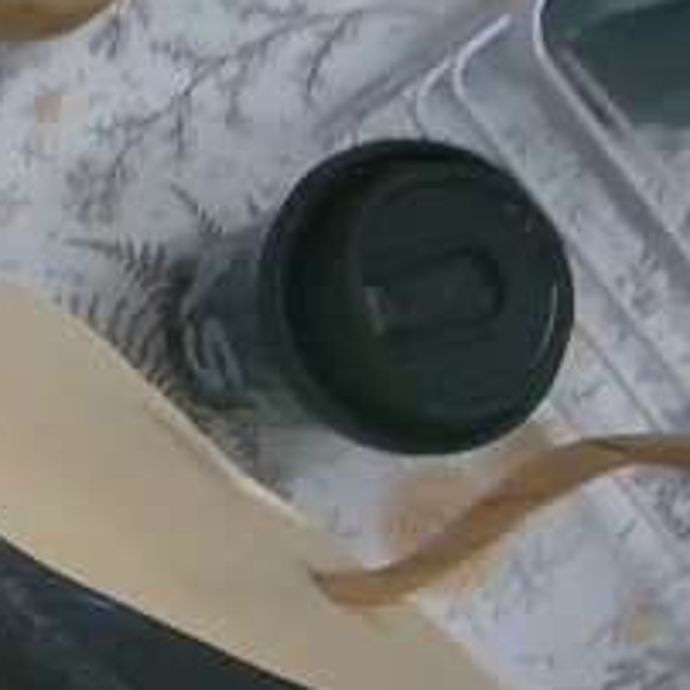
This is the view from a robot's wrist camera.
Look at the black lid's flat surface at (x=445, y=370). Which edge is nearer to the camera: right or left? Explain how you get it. Normal (right, down, forward): [0.54, -0.07, -0.84]
Result: The left edge.
